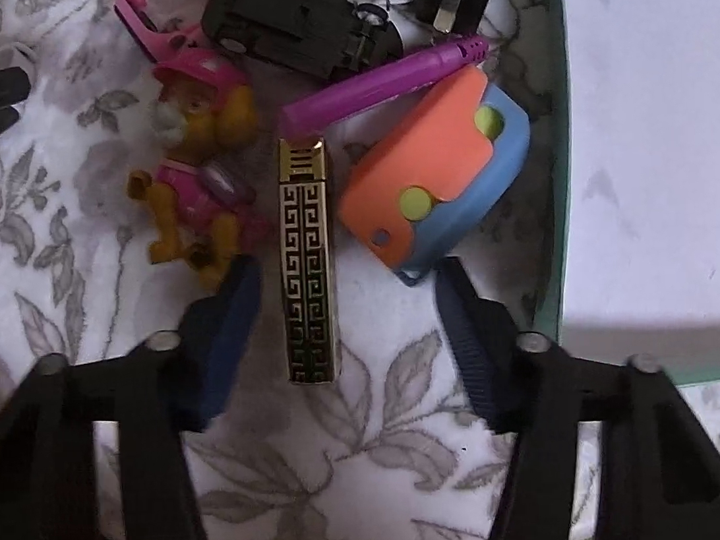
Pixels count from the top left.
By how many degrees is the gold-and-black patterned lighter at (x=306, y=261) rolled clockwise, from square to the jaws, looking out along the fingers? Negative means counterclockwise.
-4

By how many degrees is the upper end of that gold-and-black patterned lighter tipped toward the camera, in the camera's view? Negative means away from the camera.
-3

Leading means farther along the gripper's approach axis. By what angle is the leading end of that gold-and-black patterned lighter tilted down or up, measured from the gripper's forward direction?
up by 58 deg

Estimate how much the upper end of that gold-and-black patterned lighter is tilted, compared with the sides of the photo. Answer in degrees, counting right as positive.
-2

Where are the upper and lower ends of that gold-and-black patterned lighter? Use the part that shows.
(x=302, y=137) and (x=313, y=384)

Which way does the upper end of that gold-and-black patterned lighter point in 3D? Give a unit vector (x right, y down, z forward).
[-0.06, -1.00, 0.02]

